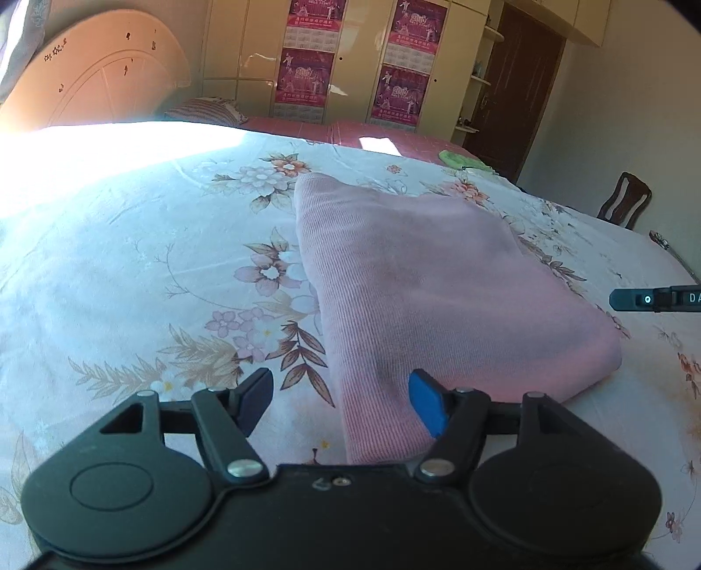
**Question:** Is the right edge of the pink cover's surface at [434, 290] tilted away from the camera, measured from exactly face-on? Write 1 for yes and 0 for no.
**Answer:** 1

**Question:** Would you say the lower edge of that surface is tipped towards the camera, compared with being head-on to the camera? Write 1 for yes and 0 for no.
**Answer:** 1

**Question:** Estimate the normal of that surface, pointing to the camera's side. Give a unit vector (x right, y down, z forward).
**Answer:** [0.27, -0.72, -0.64]

